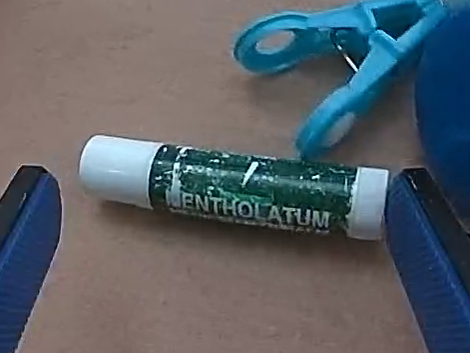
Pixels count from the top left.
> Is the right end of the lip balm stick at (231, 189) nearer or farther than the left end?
nearer
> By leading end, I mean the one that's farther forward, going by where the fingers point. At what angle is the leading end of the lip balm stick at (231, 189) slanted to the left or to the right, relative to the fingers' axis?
to the left by 71 deg
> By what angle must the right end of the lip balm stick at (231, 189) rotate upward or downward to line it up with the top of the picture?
turn it upward by 8 deg
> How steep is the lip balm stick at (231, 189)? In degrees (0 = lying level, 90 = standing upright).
3 deg
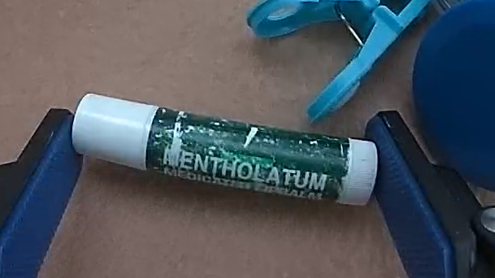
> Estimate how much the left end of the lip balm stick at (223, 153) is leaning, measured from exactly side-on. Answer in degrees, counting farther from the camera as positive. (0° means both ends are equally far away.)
3
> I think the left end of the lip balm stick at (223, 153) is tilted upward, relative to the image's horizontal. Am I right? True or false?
true
